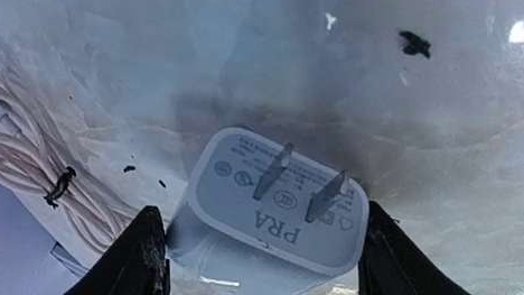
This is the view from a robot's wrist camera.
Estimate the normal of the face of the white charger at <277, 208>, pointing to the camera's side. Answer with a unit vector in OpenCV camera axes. [0.28, -0.39, -0.88]
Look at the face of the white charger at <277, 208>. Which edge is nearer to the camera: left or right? Left.
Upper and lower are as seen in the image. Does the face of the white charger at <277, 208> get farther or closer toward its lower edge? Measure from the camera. Closer.
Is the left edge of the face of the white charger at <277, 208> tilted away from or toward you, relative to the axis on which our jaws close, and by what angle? Toward by 16°.
